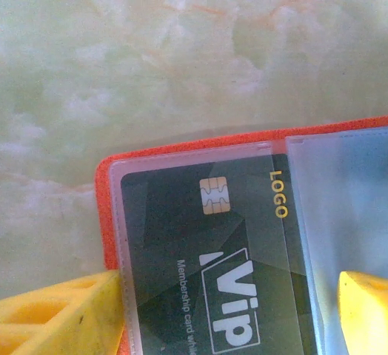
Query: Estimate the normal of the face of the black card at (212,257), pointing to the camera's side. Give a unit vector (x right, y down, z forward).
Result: x=-0.04, y=-0.10, z=-0.99
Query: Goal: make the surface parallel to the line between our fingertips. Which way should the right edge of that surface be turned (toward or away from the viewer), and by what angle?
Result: Turn it toward the viewer by 5 degrees.
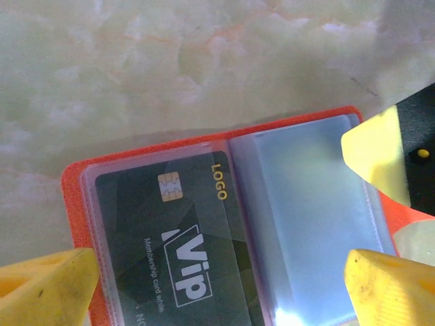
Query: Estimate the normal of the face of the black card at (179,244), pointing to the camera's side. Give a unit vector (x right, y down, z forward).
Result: x=0.24, y=-0.10, z=-0.97
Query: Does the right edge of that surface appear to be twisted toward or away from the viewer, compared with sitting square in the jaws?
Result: Away from the viewer.
